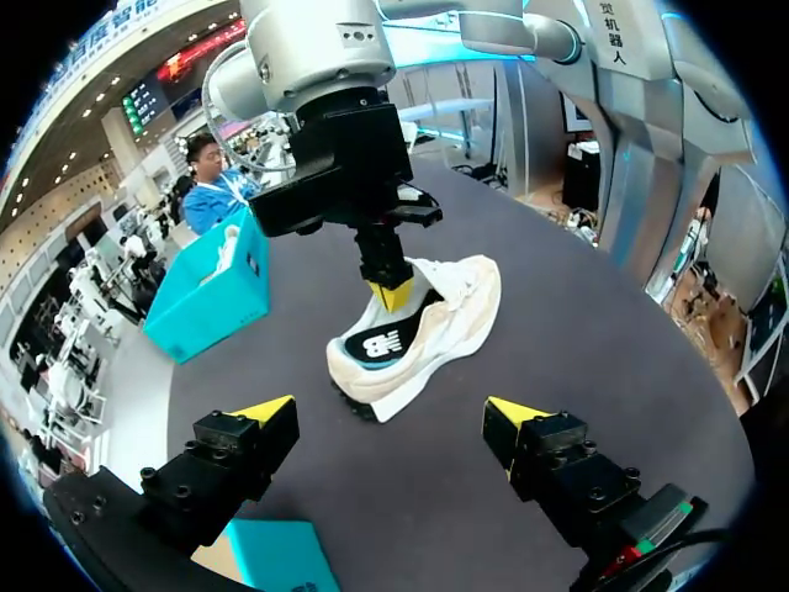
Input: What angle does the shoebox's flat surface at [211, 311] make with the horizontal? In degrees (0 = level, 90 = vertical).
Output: 88°
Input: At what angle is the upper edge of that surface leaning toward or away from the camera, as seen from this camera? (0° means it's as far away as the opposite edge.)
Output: 41° toward
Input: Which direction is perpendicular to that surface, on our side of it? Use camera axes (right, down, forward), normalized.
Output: [0.42, 0.61, -0.67]
